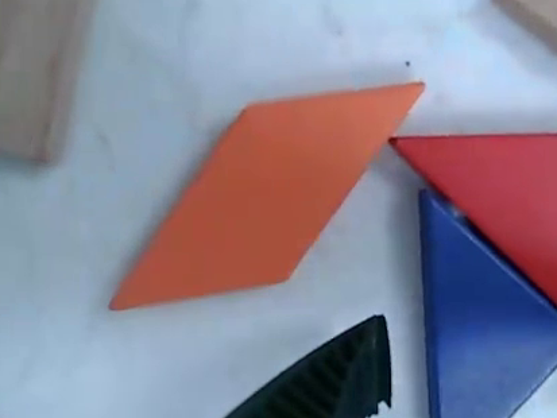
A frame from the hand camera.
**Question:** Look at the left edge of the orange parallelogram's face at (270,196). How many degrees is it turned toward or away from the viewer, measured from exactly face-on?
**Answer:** 6° away.

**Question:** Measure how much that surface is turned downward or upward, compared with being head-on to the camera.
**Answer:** 2° down.

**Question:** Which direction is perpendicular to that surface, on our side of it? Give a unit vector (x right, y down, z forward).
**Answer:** (-0.10, 0.05, -0.99)

